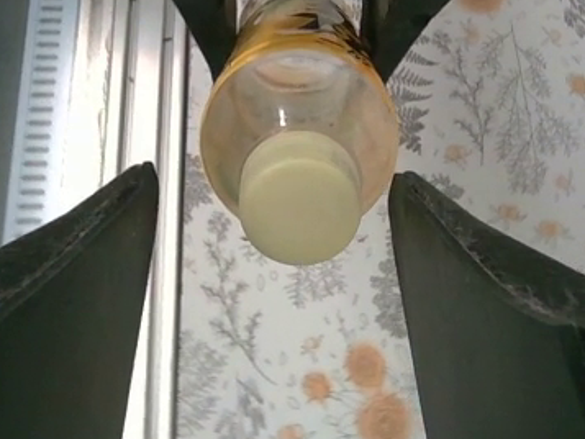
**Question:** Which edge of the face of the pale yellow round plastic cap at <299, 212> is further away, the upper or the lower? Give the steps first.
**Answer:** Normal (right, down, forward): x=0.02, y=0.41, z=-0.91
Result: lower

